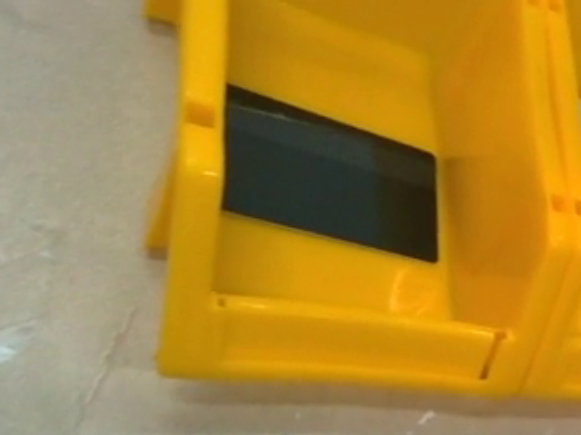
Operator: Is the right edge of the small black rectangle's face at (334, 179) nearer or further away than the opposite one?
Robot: further away
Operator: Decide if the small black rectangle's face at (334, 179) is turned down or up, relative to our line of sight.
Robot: up
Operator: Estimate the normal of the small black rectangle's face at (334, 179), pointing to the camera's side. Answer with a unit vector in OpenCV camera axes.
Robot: (0.27, -0.46, -0.84)
